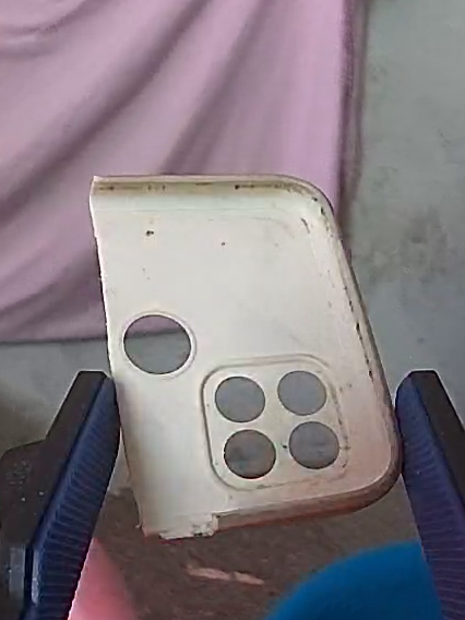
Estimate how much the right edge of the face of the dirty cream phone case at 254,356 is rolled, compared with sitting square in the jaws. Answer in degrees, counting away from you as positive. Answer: 2
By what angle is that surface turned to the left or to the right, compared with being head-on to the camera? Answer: 3° right
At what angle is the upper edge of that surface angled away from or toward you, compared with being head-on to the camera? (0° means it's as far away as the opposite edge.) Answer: 20° away
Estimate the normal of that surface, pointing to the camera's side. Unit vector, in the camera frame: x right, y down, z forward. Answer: x=0.02, y=-0.41, z=-0.91
